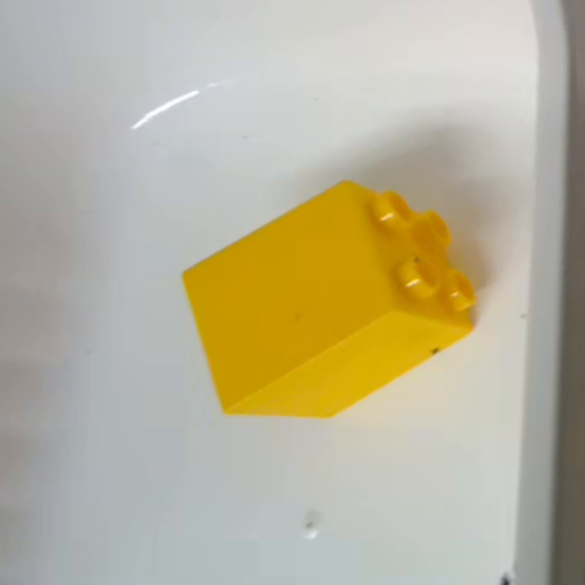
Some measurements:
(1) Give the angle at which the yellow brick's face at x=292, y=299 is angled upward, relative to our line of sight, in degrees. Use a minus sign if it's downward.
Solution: 10
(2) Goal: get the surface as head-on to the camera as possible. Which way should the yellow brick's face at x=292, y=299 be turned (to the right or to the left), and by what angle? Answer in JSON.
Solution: {"turn": "right", "degrees": 37}
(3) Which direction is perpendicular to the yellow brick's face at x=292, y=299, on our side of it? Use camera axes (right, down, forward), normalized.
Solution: [-0.60, -0.15, -0.79]
